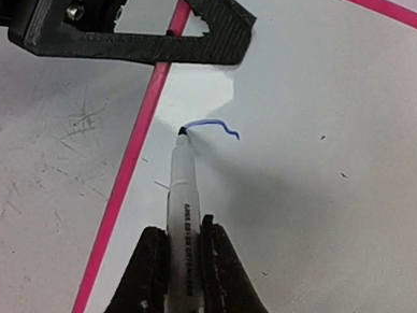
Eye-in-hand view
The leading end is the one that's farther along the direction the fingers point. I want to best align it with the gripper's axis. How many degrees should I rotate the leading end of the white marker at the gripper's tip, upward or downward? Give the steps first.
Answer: Ends: upper (182, 127); lower (184, 312)
Axis, lower to upper (right, down, forward): [-0.07, -0.56, 0.82]
Fingers: [-0.06, -0.67, 0.74]
Result: turn it 8 deg upward
